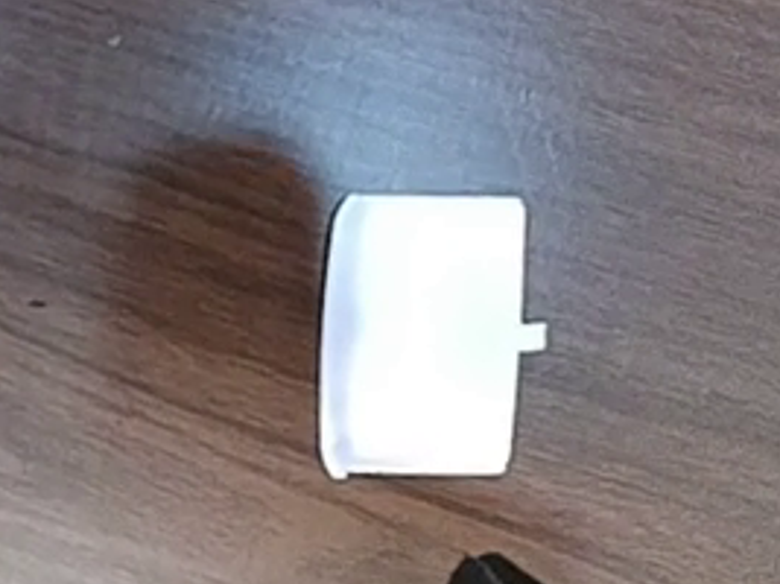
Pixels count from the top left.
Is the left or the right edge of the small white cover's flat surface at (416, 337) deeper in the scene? The right edge
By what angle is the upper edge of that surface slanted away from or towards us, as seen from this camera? Towards us by 7 degrees
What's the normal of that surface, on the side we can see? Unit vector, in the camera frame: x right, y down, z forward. [0.13, 0.07, -0.99]
